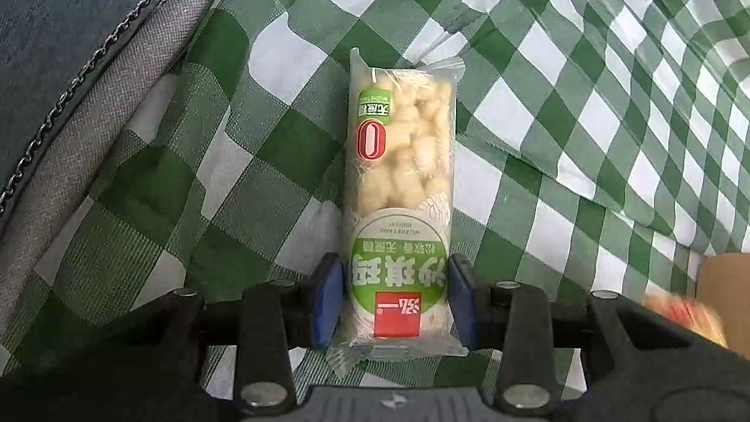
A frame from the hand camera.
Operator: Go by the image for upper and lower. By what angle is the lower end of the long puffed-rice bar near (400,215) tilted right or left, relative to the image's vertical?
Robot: 2° left
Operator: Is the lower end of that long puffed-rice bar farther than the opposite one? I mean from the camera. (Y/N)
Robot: N
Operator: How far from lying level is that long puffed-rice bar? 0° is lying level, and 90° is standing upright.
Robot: 4°
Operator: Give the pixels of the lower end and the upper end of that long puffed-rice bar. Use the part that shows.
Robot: (394,379) and (405,50)
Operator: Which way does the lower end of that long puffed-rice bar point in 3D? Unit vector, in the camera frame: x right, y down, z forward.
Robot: [-0.05, 0.98, -0.20]
